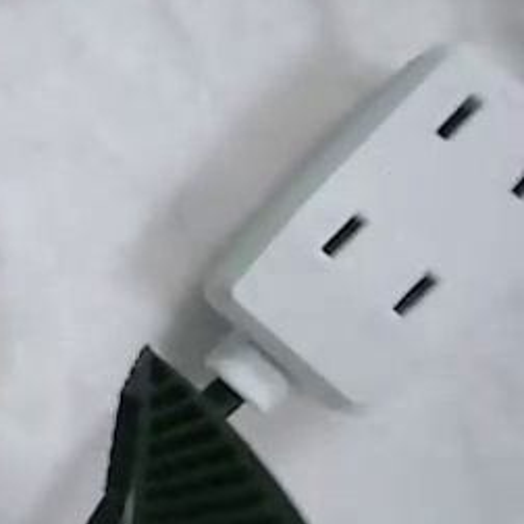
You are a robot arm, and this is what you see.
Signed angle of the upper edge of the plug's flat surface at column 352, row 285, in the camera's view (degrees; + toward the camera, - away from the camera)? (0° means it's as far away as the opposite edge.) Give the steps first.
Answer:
Normal (right, down, forward): x=0.34, y=-0.17, z=-0.92
Result: -9
